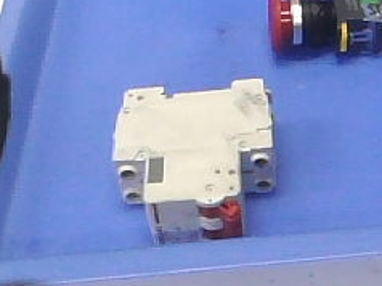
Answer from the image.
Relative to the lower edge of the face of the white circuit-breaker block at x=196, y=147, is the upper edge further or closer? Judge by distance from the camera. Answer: Further
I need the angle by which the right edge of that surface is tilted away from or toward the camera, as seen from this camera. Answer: Toward by 7 deg
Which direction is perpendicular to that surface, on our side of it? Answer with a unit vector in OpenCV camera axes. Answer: (-0.11, -0.59, -0.80)
